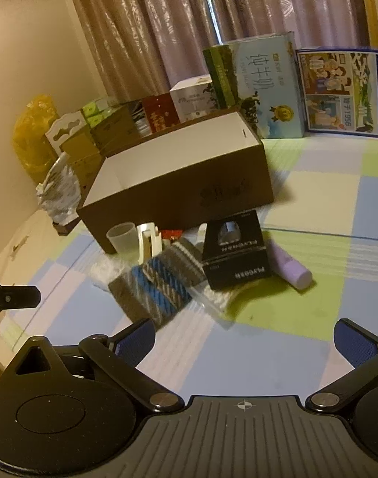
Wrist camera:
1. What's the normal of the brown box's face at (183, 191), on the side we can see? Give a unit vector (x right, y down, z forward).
x=0.05, y=0.65, z=-0.75
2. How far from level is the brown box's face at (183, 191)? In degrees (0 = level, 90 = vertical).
89 degrees
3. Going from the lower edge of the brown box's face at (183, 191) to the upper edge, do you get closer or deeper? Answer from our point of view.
Closer
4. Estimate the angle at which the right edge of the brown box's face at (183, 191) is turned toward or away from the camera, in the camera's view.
2 degrees away from the camera
